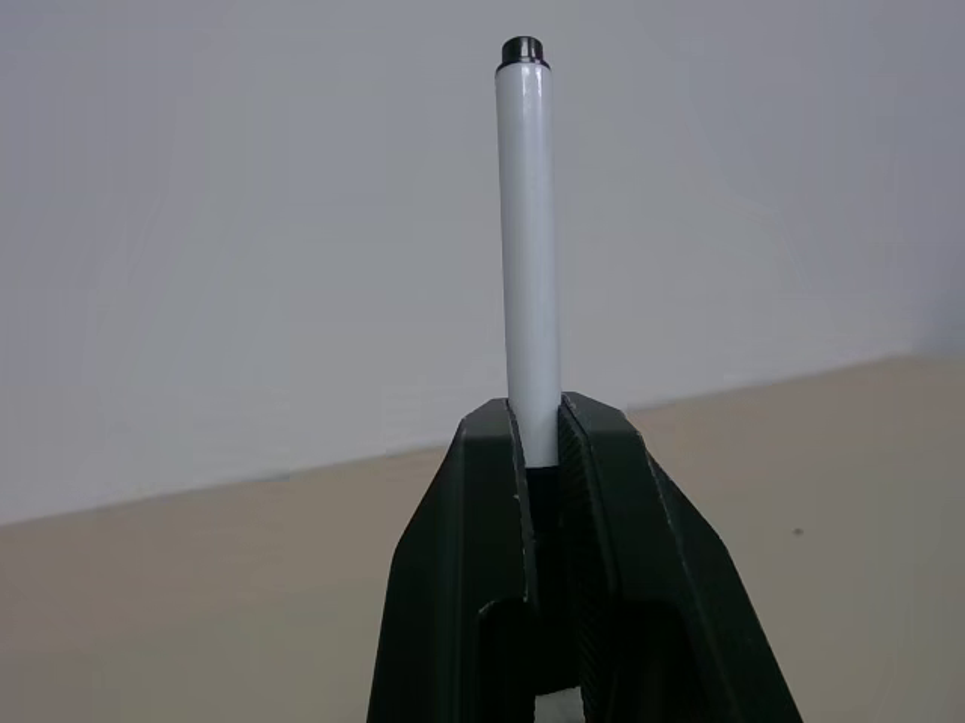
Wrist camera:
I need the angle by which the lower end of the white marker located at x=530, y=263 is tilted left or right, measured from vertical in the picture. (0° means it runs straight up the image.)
right by 2°
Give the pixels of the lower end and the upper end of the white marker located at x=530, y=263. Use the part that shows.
x=536, y=467 and x=523, y=37
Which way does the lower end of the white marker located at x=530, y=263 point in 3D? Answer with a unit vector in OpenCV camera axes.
x=0.03, y=1.00, z=0.00
